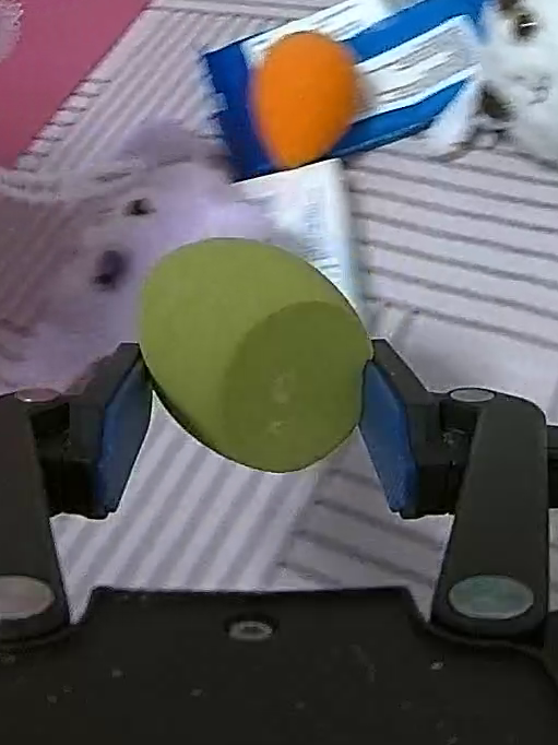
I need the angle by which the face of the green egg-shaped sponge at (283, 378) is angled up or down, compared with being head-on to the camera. 18° down
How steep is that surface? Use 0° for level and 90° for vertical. 59°
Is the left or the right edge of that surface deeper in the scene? Right
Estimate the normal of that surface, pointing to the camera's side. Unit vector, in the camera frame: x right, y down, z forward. x=0.35, y=0.28, z=-0.90
